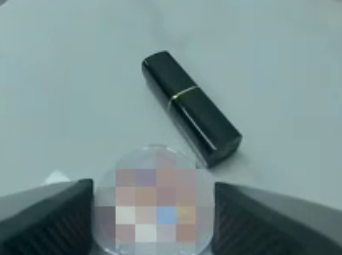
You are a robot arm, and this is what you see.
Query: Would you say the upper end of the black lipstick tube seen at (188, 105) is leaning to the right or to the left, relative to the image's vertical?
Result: to the left
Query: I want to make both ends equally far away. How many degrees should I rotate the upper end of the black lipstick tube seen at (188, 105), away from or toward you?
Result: turn it 29° toward me
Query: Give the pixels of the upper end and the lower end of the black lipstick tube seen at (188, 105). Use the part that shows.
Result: (150, 55) and (227, 157)
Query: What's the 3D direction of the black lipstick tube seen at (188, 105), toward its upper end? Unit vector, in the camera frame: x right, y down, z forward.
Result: [-0.49, -0.76, 0.43]
